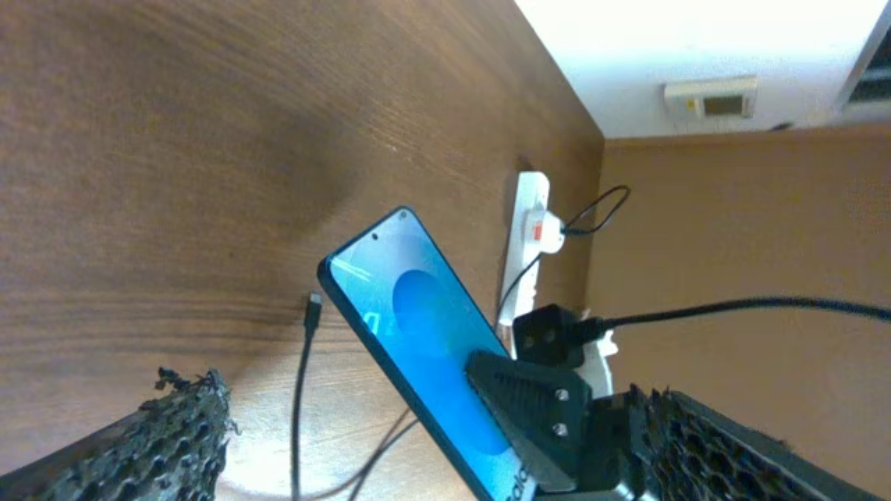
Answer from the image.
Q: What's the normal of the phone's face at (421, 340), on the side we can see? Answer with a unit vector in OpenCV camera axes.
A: (0.73, -0.32, -0.61)
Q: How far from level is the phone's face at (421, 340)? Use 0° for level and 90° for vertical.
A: 24°.
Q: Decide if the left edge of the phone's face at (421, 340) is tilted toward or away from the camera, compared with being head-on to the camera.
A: Toward the camera.
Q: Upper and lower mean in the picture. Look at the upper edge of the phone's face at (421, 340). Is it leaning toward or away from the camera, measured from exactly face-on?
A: Away from the camera.
